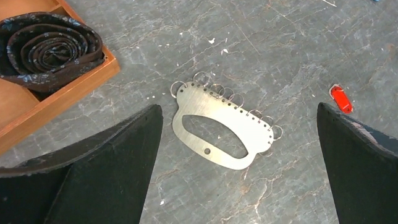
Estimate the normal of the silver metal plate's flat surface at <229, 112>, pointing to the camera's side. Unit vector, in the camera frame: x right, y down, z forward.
[0.10, -0.10, -0.99]
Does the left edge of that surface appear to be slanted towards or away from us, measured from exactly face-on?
Towards
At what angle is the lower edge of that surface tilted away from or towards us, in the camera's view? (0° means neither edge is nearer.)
Towards by 5°
